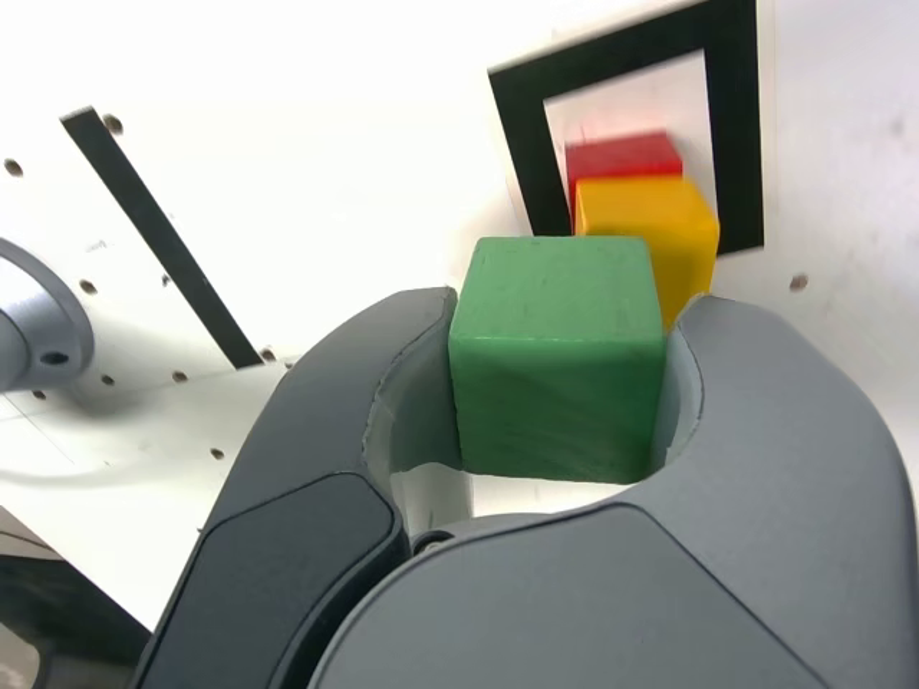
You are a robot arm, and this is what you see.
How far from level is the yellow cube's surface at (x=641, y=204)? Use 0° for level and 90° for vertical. 89 degrees
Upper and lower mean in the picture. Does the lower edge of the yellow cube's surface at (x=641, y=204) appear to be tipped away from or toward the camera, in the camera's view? toward
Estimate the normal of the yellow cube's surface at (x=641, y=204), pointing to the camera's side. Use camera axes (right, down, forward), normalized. (-0.09, -0.80, -0.60)
